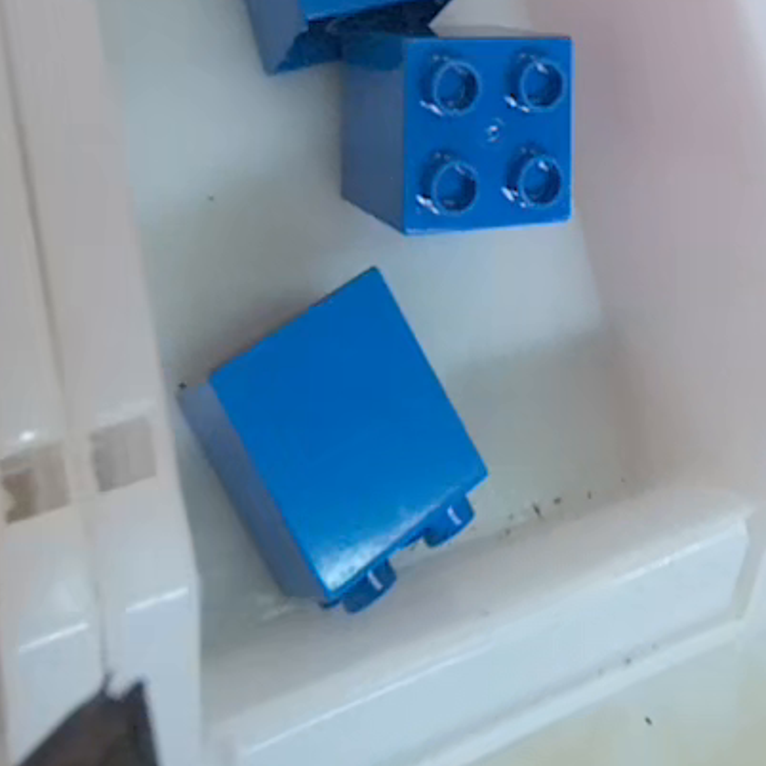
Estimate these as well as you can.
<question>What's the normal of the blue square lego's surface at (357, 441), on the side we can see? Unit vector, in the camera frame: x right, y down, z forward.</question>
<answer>x=0.29, y=-0.10, z=-0.95</answer>
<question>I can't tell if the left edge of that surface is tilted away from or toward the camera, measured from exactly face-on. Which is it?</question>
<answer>toward</answer>
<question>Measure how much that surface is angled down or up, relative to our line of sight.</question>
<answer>4° up</answer>
